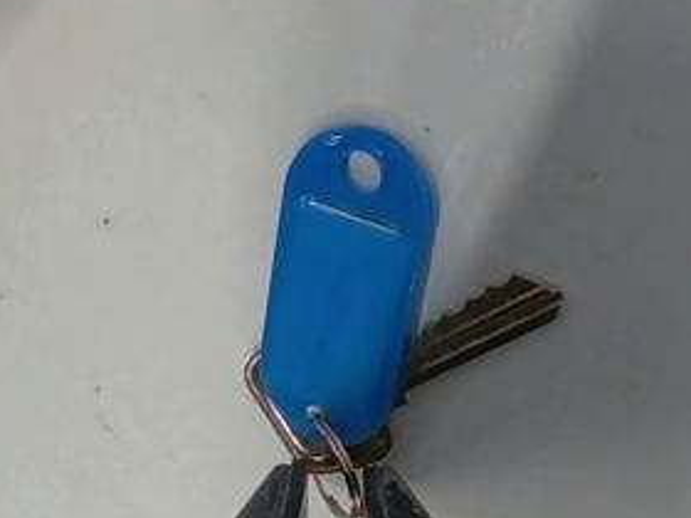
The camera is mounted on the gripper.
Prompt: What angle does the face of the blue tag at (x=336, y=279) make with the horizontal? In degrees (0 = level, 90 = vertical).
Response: 6°

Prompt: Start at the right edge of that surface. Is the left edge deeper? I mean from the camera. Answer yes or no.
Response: Yes

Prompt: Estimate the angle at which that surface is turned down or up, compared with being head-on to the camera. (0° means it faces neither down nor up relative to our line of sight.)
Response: 17° down

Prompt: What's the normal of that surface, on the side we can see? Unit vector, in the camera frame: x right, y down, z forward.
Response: [-0.45, 0.25, -0.86]

